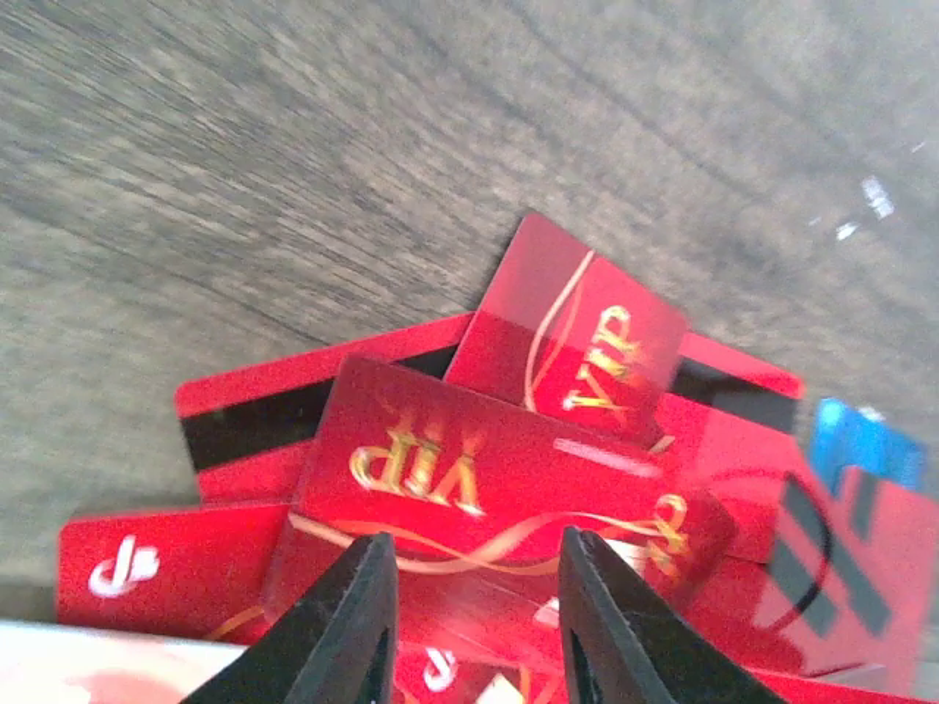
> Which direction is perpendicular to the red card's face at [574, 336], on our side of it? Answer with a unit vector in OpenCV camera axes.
x=0.37, y=-0.08, z=-0.93
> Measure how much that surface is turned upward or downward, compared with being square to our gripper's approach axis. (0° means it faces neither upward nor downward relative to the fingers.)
up by 29 degrees
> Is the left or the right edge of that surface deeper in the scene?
right
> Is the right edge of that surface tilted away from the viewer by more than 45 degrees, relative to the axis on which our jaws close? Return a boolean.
false
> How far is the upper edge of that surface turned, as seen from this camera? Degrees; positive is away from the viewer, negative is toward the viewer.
7
